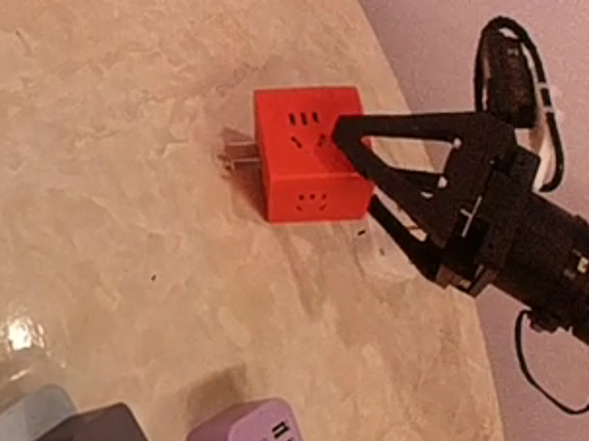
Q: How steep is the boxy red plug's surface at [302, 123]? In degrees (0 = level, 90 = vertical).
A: 45°
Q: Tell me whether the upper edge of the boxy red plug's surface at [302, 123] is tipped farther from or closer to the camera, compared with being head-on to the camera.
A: Farther from the camera
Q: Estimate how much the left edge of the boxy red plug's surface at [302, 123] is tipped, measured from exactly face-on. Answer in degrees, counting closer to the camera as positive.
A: 3
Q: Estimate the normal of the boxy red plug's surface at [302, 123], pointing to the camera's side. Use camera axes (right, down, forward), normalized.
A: (0.05, -0.35, -0.93)
